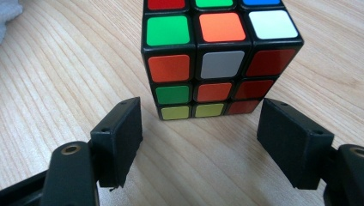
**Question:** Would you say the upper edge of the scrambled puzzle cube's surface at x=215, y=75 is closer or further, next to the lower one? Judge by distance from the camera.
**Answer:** Closer.

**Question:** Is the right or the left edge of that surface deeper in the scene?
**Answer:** The right edge.

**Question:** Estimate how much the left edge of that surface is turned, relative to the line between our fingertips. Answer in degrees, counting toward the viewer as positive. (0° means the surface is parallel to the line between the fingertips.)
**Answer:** 4

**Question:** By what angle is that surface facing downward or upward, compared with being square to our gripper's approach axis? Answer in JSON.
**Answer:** {"direction": "down", "degrees": 43}

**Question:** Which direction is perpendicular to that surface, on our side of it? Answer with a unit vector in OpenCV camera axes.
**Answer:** [0.08, 0.87, -0.49]

